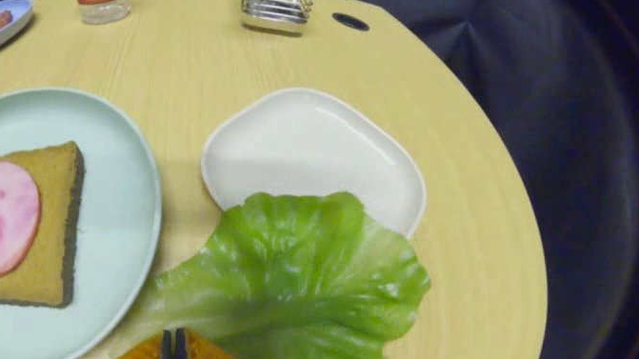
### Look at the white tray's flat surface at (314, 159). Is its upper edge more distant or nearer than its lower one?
more distant

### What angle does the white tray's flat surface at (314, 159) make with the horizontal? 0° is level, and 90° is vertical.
1 deg

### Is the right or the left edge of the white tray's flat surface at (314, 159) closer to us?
left

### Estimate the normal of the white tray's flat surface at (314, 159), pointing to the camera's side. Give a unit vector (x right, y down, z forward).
[0.36, -0.54, -0.76]

